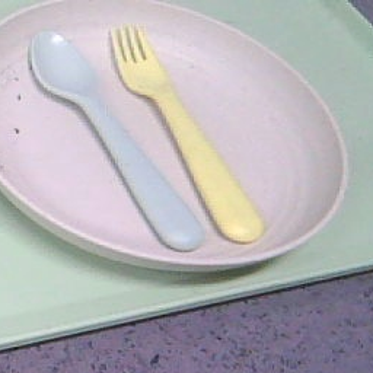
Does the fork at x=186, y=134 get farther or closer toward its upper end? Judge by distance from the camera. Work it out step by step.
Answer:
Ends: upper x=117, y=27; lower x=254, y=240
Axis, lower to upper (right, down, forward): [-0.42, -0.70, 0.58]
Result: farther
